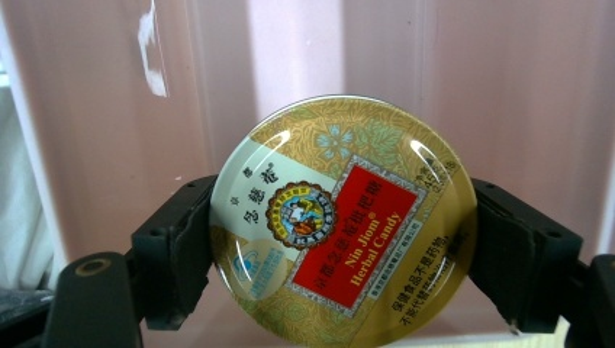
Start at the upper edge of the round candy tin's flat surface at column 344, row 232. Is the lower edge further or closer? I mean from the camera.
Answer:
Further
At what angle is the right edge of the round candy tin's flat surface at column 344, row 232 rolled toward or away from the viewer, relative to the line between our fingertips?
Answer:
1° toward
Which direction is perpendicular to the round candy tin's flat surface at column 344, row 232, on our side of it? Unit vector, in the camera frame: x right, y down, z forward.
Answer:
x=-0.01, y=0.20, z=-0.98
